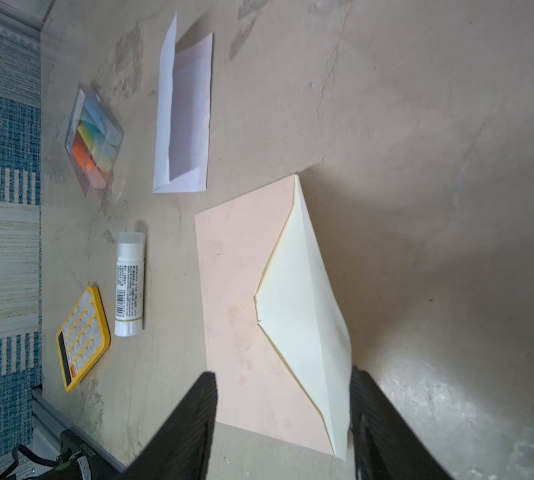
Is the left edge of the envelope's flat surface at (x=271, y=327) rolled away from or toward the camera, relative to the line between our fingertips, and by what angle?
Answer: away by 37 deg
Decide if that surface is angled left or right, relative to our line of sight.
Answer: left
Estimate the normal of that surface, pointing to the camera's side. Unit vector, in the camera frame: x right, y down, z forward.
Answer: x=-0.64, y=-0.01, z=-0.77
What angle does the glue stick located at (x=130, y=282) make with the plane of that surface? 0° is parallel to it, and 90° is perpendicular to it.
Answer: 1 deg
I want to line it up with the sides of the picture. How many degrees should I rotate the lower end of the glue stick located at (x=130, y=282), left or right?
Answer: turn it right by 2 deg
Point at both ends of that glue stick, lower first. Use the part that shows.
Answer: (x=128, y=336) and (x=132, y=231)
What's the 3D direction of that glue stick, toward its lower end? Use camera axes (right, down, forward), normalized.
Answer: x=-0.04, y=1.00, z=0.00
